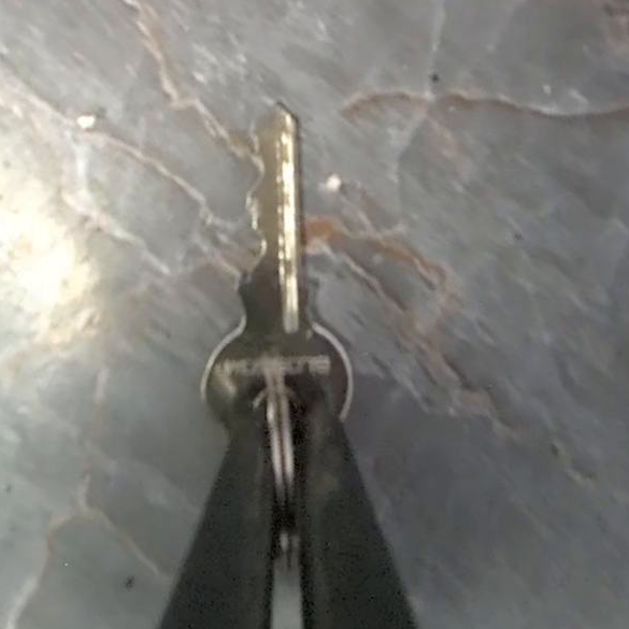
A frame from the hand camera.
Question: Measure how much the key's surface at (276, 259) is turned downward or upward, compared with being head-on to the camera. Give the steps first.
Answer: Normal (right, down, forward): [0.03, 0.34, -0.94]
Result: downward by 16°

